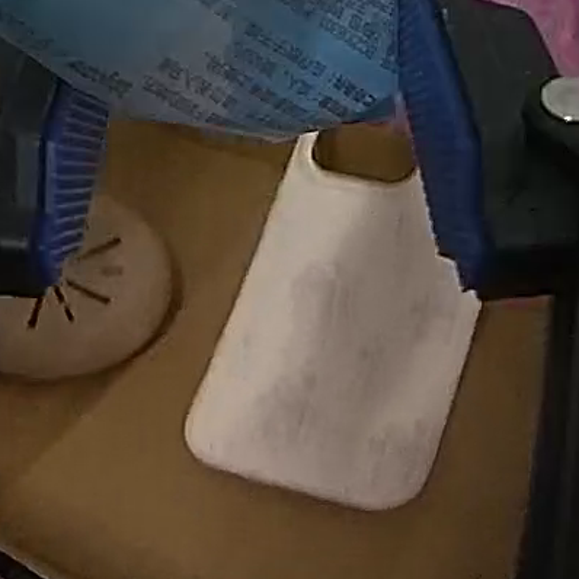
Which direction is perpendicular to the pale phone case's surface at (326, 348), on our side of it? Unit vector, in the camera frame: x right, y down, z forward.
[-0.13, -0.21, -0.97]

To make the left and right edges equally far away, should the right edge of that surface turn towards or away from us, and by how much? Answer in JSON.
{"turn": "away", "degrees": 6}

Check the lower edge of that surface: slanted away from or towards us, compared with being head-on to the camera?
Towards.

